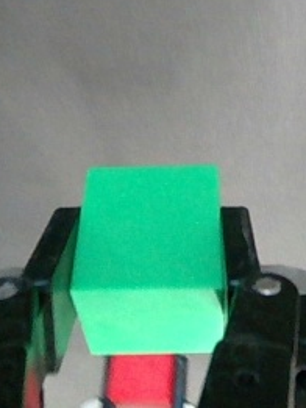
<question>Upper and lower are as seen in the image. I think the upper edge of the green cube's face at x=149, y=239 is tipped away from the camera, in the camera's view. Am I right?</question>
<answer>yes</answer>
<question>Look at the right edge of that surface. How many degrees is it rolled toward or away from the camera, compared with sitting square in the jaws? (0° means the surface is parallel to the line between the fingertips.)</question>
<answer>0 degrees</answer>
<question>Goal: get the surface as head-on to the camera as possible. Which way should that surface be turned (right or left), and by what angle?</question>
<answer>turn it right by 4 degrees</answer>
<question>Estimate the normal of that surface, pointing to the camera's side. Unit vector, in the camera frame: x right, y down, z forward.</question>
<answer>x=-0.06, y=-0.61, z=-0.79</answer>
